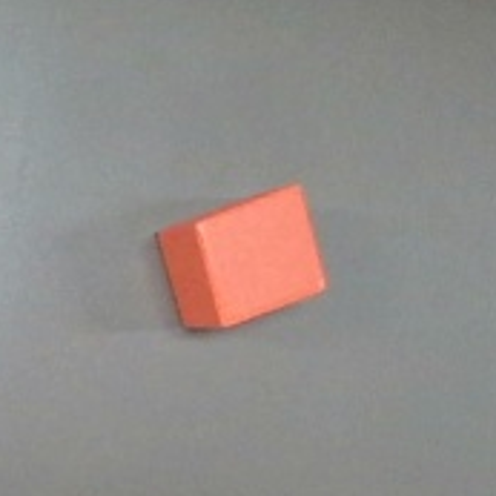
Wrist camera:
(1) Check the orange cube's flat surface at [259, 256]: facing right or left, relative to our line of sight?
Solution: Right.
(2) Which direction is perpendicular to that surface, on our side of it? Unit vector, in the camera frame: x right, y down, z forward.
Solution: (0.38, 0.00, -0.92)
